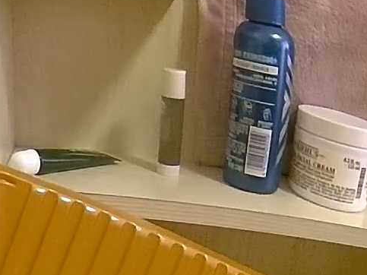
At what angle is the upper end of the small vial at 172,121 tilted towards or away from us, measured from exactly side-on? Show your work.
Ends: upper 174,68; lower 168,175
Axis, lower to upper (right, down, forward): x=0.10, y=-0.97, z=-0.22
Result: Towards by 11 degrees.

